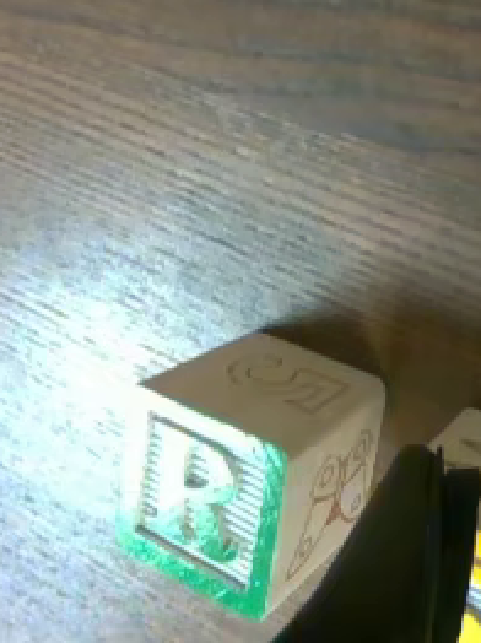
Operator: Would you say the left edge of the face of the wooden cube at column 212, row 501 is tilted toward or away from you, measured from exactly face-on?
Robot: away from me
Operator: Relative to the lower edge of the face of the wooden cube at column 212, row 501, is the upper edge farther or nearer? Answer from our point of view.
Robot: nearer
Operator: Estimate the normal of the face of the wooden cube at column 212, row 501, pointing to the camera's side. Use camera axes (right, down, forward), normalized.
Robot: x=-0.59, y=0.21, z=-0.78
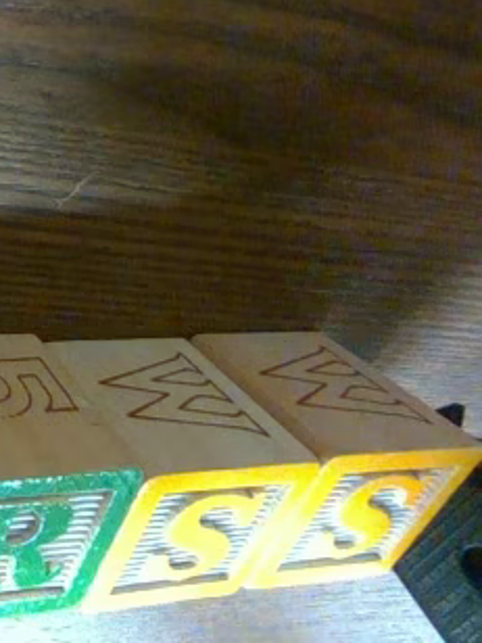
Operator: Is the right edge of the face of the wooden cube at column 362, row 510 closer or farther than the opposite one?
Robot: farther
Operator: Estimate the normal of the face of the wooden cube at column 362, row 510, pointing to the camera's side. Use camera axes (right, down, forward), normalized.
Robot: x=0.61, y=0.55, z=-0.57
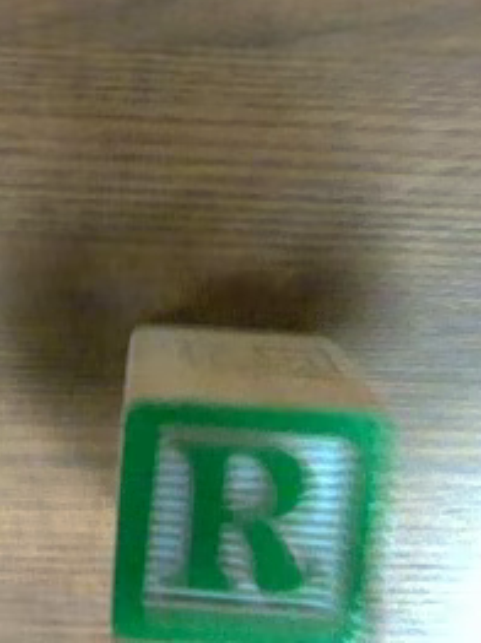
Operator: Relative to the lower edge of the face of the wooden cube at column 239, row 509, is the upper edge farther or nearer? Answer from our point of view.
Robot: nearer
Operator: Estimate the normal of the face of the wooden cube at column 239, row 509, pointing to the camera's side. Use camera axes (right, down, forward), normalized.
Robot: x=0.11, y=0.22, z=-0.97
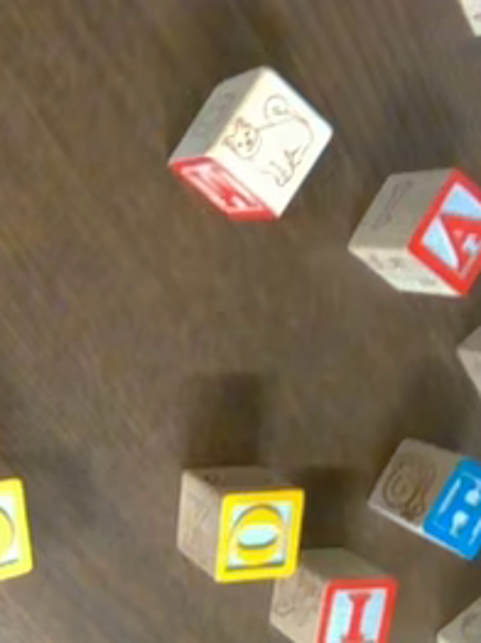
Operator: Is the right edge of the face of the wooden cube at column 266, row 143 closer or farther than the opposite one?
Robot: farther
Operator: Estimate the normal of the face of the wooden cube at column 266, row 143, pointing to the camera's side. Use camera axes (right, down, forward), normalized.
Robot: x=0.48, y=0.09, z=-0.87
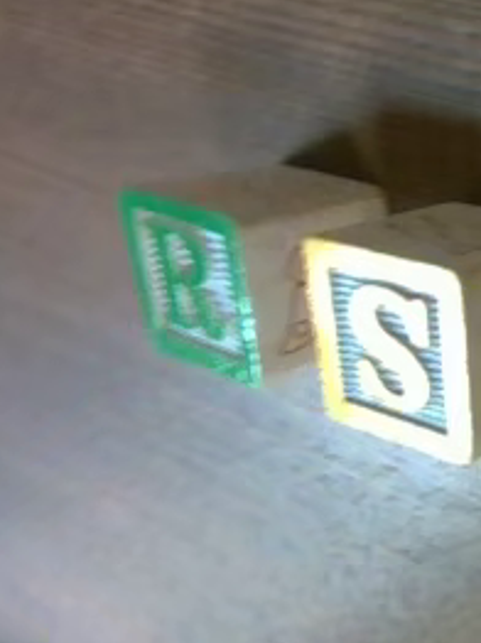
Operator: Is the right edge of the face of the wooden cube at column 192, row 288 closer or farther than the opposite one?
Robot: closer
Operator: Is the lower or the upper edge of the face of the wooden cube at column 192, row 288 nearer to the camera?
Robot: the upper edge
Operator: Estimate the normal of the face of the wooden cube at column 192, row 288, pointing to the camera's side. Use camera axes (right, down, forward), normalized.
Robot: x=-0.79, y=0.29, z=-0.54
